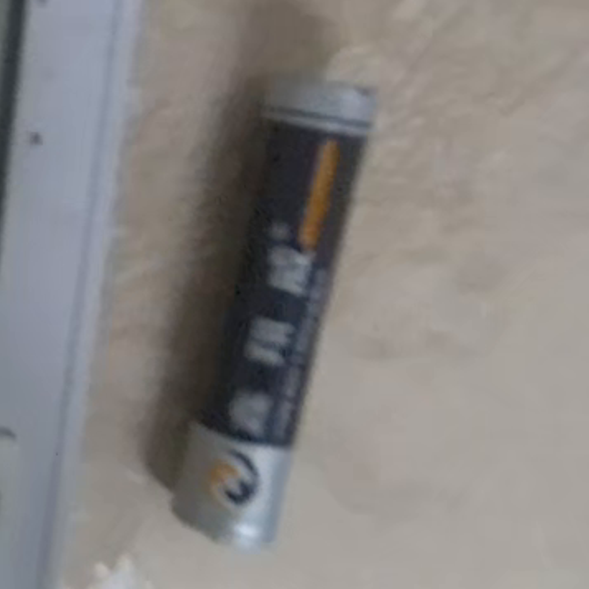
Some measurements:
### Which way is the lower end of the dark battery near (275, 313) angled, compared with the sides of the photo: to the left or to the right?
left

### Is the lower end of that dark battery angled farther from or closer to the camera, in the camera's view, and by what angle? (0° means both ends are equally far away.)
9 degrees farther

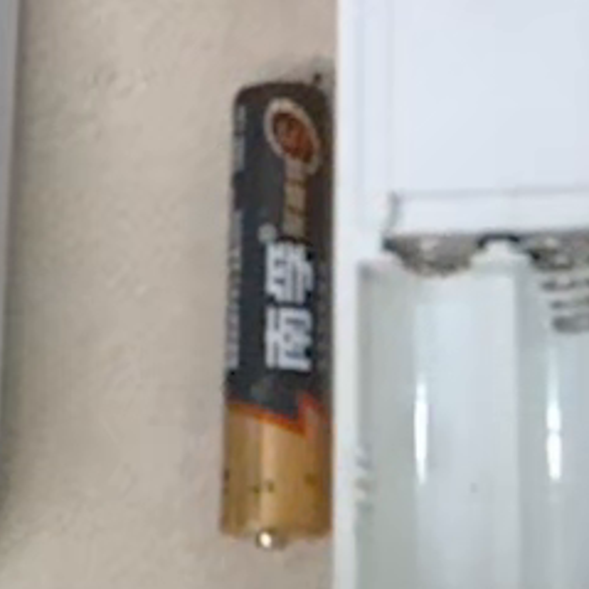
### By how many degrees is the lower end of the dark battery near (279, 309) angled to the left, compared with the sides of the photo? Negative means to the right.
1

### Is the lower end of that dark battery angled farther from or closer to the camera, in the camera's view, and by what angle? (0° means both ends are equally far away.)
12 degrees closer

